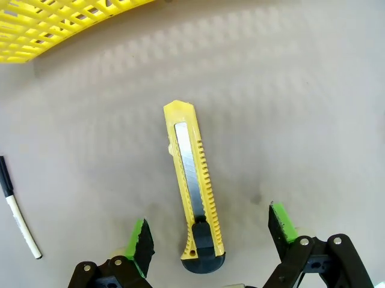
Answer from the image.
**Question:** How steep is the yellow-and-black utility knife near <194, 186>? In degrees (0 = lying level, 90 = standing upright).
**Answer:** 6 deg

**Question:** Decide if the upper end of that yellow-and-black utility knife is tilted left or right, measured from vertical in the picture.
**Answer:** left

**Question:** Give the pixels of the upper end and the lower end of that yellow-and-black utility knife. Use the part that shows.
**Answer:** <176, 100> and <212, 272>

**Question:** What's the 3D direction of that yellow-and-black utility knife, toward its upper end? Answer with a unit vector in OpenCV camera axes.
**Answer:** [-0.20, -0.98, 0.02]

